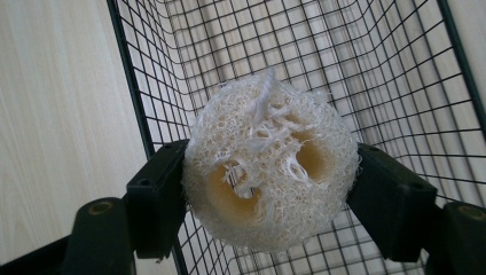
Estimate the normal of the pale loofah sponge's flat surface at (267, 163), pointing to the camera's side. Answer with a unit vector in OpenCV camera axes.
x=-0.02, y=0.17, z=-0.99
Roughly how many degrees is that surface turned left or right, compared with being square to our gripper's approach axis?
2 deg left
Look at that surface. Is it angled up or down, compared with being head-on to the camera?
down
